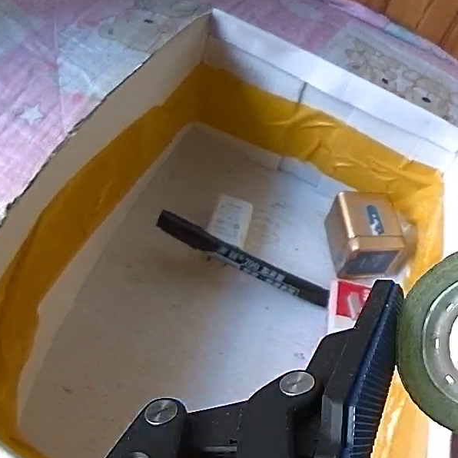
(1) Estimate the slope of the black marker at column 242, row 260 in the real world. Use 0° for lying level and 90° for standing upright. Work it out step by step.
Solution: Ends: right column 329, row 300; left column 158, row 216
Axis, left to right (right, down, forward): [0.90, 0.43, 0.05]
Up: [0.10, -0.55, -0.83]
Result: 11 deg
